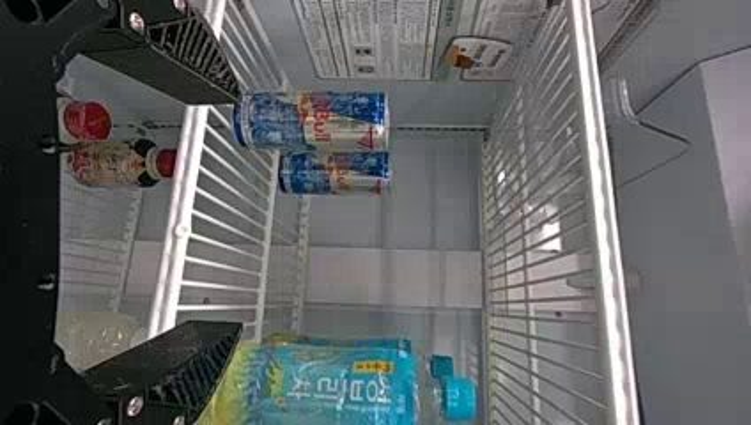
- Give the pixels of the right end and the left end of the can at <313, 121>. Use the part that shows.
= <388, 124> and <234, 118>
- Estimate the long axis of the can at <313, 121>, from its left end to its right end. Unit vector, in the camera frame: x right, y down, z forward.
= (0.99, 0.06, -0.10)
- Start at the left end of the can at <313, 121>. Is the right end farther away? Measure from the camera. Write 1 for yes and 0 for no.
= 0
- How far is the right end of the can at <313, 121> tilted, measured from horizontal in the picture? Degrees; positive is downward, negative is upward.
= 2
